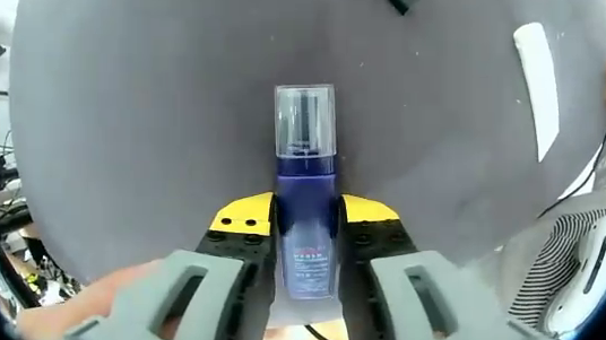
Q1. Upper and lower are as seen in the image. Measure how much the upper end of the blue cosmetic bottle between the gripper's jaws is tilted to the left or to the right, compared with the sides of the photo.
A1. Left by 1 deg

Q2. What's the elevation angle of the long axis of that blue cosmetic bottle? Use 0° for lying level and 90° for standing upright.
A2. 1 deg

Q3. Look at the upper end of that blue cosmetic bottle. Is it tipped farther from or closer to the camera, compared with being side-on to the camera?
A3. Closer

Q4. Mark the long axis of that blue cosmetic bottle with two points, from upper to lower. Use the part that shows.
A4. [305, 85] and [307, 299]

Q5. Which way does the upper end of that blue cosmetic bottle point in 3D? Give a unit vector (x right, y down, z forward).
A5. (-0.01, -0.96, -0.29)

